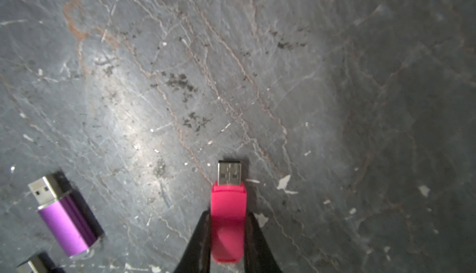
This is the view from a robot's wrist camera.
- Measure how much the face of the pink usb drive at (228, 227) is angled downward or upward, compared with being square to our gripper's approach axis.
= upward by 22°
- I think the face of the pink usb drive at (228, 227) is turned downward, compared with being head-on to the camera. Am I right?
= yes
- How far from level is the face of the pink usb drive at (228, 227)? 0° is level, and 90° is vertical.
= 7°
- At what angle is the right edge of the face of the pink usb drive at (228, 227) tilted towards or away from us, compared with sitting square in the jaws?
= away from us by 1°
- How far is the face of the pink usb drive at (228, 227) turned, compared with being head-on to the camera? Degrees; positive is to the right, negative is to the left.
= 1
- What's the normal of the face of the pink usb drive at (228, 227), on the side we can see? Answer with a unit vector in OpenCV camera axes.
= x=0.07, y=0.14, z=-0.99
